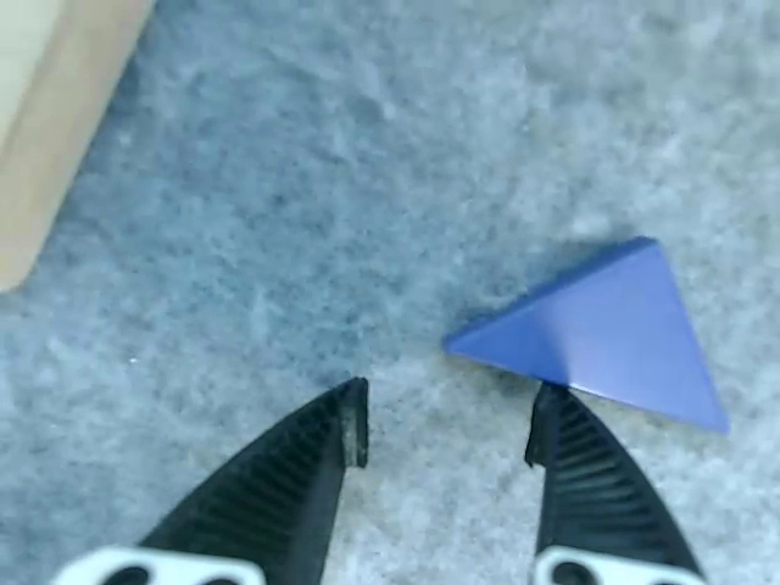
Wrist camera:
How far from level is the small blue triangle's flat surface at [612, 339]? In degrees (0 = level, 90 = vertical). 1°
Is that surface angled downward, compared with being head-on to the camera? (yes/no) yes
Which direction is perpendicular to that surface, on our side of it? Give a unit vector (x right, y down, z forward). (0.01, 0.22, -0.98)
